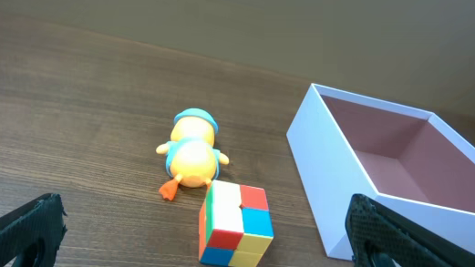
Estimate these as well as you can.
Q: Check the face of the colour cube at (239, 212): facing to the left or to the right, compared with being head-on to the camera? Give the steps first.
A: Normal (right, down, forward): [0.30, -0.77, -0.57]
Result: Right.
